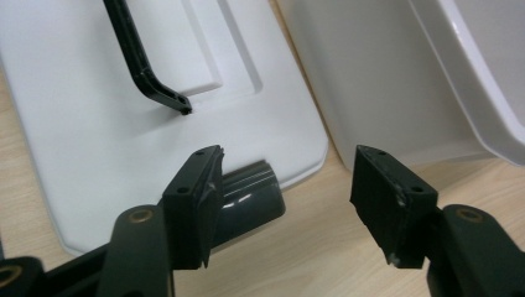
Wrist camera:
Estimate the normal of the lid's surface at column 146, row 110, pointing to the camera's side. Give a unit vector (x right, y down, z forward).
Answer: (0.26, -0.26, -0.93)
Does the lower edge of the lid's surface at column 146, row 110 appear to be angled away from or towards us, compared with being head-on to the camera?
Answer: towards us
